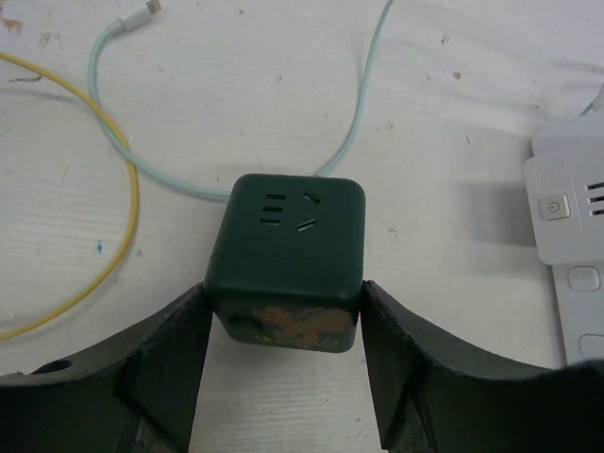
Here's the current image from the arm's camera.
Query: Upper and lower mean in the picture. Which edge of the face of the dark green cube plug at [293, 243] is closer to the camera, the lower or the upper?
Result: Lower
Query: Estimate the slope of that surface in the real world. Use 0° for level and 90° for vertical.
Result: 31°
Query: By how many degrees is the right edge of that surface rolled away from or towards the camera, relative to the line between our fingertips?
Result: 2° towards
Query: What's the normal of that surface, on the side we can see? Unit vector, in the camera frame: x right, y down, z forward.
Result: [-0.03, -0.59, -0.81]
